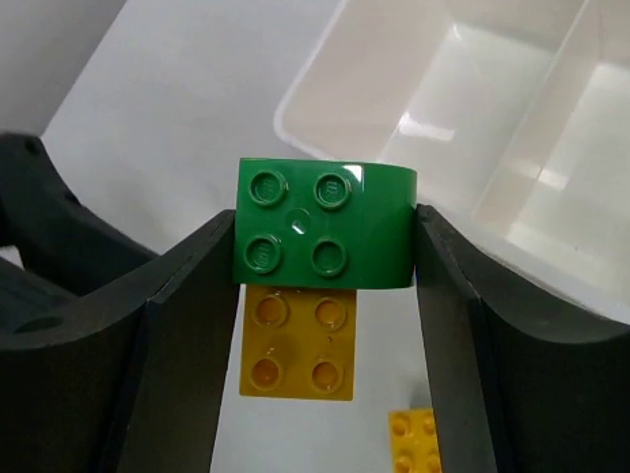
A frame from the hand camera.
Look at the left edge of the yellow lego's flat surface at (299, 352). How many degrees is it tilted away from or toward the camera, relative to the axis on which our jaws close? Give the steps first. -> Normal (right, down, forward): [0.03, 0.14, -0.99]
Line between the fingertips: [1.00, -0.01, -0.07]
Result: toward the camera by 6°
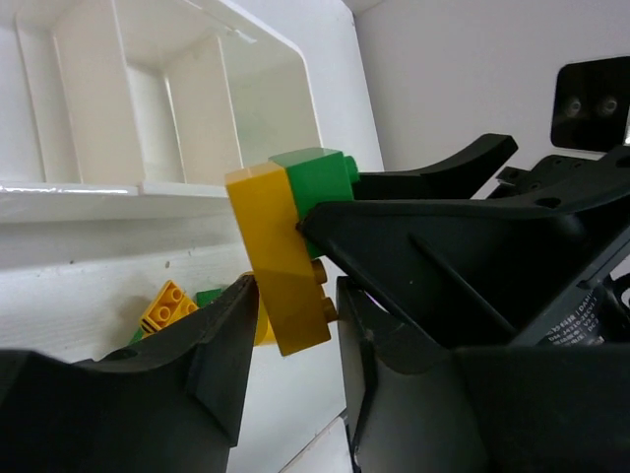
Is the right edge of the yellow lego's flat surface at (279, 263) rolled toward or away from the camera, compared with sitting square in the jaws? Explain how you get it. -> Normal (right, down, forward): [0.15, 0.25, -0.96]
Line between the fingertips: [1.00, -0.01, -0.01]
Result: away from the camera
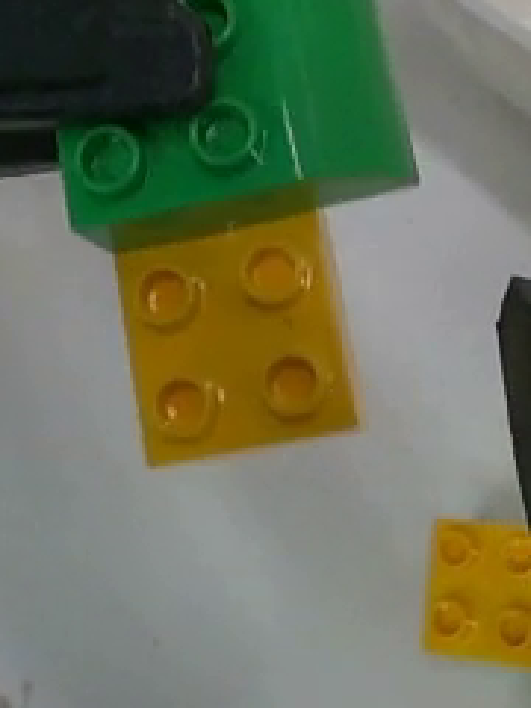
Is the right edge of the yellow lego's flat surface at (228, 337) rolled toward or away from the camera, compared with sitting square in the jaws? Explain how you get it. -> Normal (right, down, forward): [-0.17, 0.08, -0.98]
Line between the fingertips: [1.00, -0.01, -0.02]
Result: toward the camera
